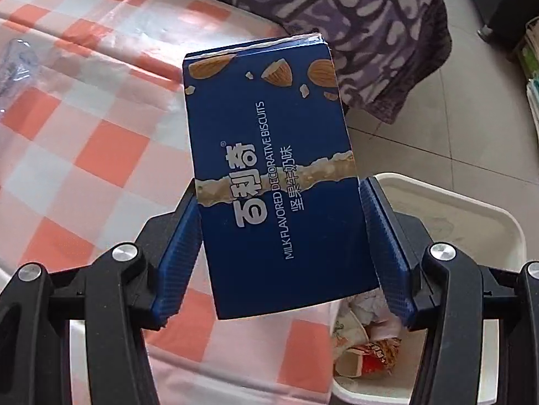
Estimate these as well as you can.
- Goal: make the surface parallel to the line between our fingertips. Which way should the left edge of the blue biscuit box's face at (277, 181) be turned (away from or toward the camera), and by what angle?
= Turn it away from the camera by 1°
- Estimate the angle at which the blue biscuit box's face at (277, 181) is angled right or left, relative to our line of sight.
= Right by 1°
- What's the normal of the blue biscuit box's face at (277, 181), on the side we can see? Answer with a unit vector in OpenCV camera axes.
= (0.00, 0.03, -1.00)
